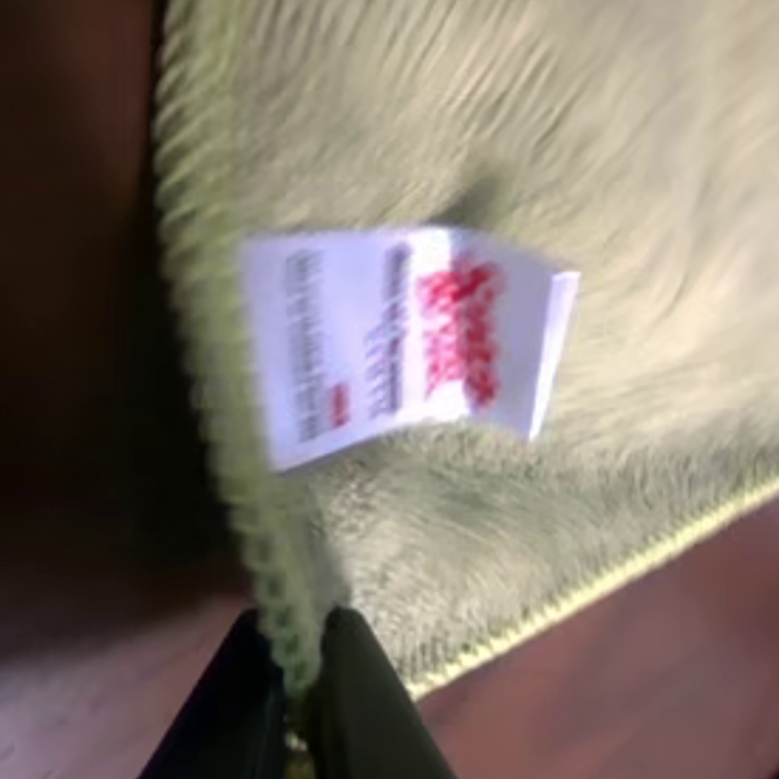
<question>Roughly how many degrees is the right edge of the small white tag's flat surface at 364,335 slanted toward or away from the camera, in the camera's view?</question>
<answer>44° away</answer>
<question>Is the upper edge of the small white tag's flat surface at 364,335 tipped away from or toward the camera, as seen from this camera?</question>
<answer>Toward</answer>
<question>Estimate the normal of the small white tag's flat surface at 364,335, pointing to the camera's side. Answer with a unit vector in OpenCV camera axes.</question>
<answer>[0.66, 0.41, -0.62]</answer>
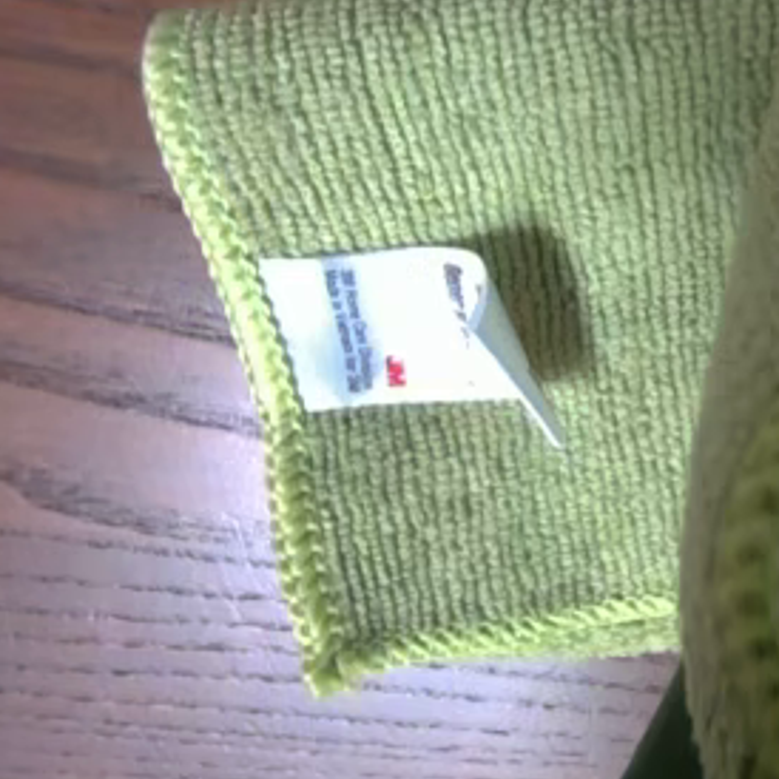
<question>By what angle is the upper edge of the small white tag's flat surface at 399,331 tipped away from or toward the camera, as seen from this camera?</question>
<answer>24° toward</answer>
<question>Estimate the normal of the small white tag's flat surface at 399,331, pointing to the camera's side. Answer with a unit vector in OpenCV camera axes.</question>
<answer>[-0.25, 0.44, -0.86]</answer>
